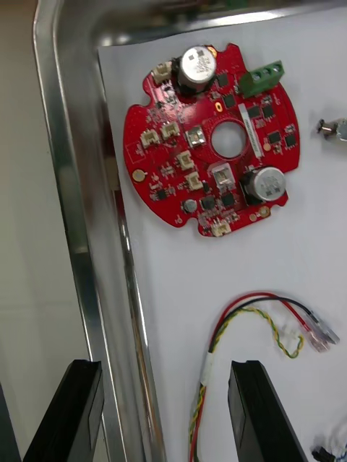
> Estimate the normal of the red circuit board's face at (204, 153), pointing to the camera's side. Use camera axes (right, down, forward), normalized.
[0.10, 0.15, -0.98]
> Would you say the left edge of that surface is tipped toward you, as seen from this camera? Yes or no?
Yes.
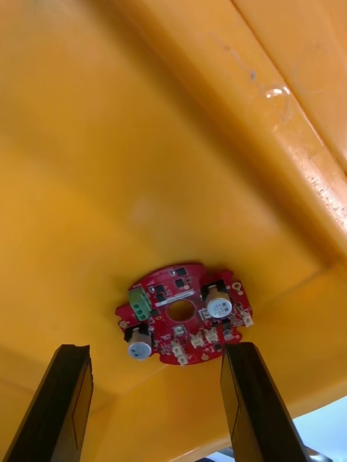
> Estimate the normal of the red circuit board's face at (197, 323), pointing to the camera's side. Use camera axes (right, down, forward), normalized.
[0.03, 0.43, -0.90]
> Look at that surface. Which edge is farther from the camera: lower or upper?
The lower edge.
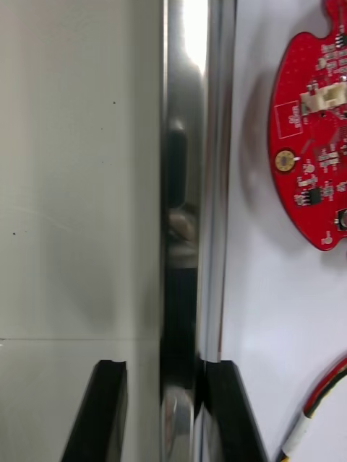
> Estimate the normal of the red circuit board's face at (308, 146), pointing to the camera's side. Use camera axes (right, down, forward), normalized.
[0.16, 0.24, -0.96]
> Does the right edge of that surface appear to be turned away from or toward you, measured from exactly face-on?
Away.
